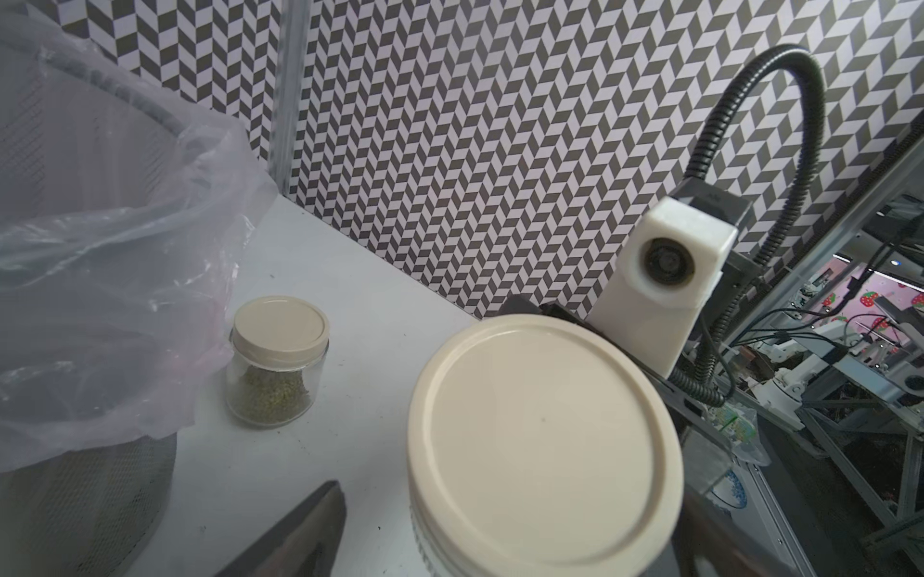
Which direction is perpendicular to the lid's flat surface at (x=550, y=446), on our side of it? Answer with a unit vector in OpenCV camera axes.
(0.08, -0.69, -0.72)
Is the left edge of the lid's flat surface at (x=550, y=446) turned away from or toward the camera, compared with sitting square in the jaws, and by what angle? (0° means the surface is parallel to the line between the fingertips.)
Toward by 7°
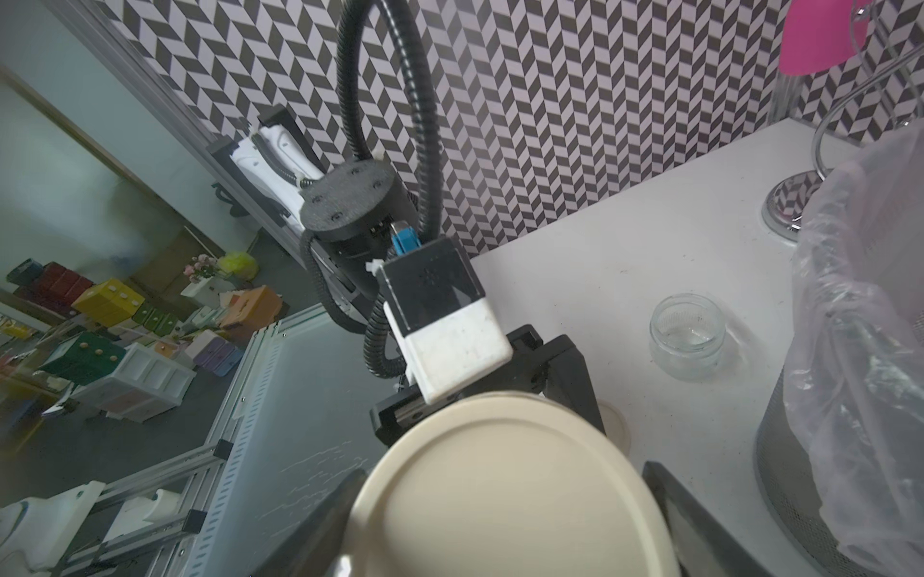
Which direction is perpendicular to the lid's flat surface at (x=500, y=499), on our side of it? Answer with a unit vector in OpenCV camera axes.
(-0.14, -0.19, -0.97)
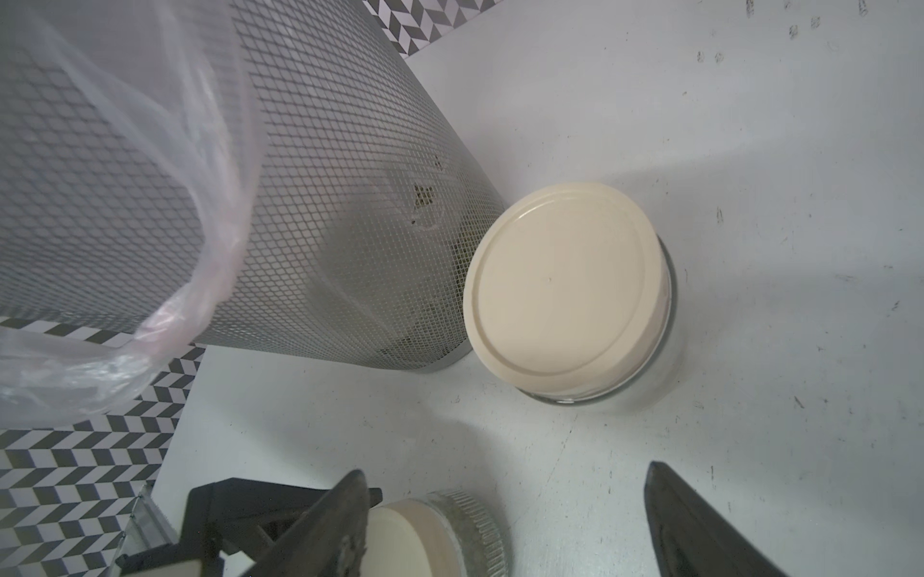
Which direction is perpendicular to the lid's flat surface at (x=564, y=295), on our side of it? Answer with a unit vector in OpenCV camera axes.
(-0.51, -0.36, -0.78)
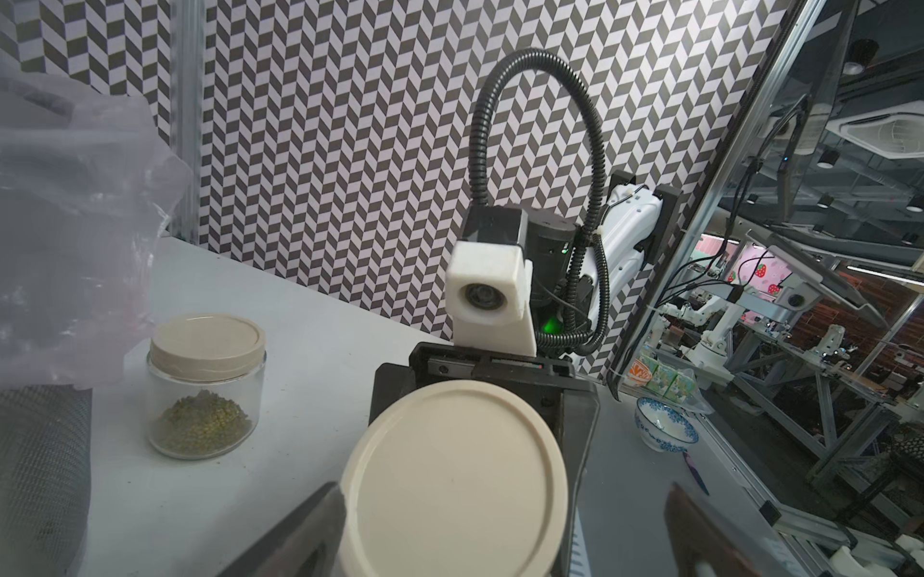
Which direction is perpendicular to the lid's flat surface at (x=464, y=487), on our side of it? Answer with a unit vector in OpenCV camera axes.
(0.01, -0.81, -0.59)
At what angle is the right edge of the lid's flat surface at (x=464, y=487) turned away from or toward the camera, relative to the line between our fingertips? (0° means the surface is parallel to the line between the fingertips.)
Away by 3°
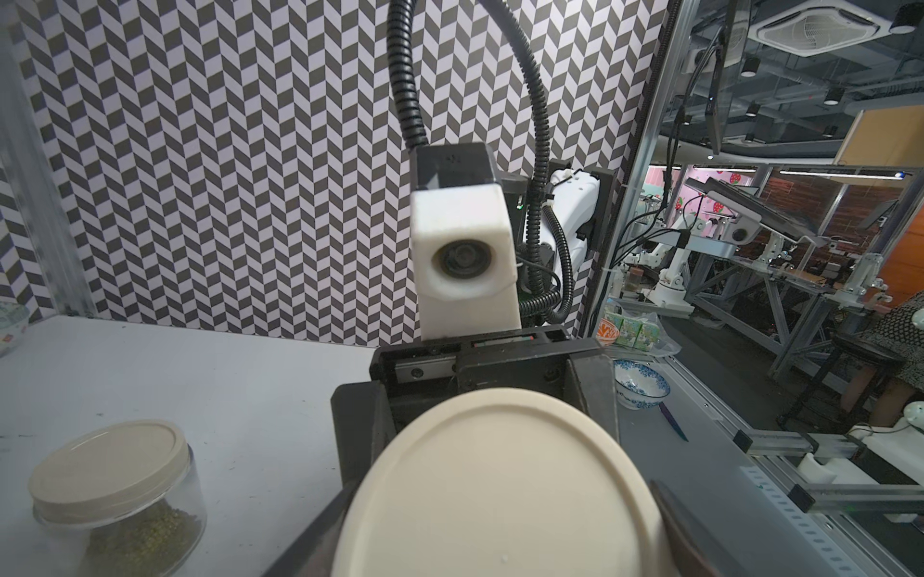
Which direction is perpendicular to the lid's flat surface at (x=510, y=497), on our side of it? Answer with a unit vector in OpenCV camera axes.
(0.00, -0.58, -0.81)
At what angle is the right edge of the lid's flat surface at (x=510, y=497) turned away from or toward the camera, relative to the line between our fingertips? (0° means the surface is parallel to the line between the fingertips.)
Away by 3°
